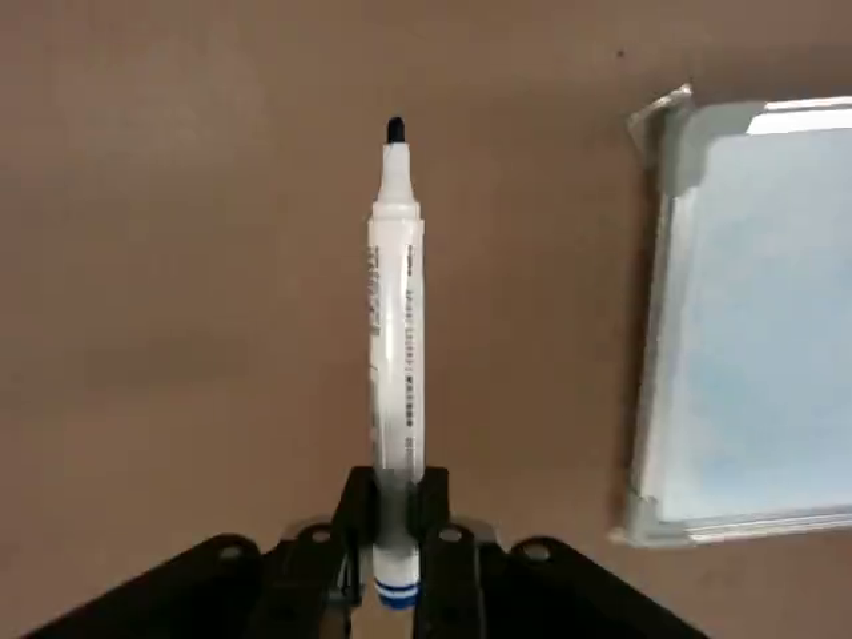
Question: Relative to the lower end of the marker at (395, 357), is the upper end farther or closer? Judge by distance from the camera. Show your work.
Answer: Ends: upper (397, 117); lower (394, 609)
Axis, lower to upper (right, down, forward): x=0.02, y=-0.99, z=-0.15
Result: Closer.

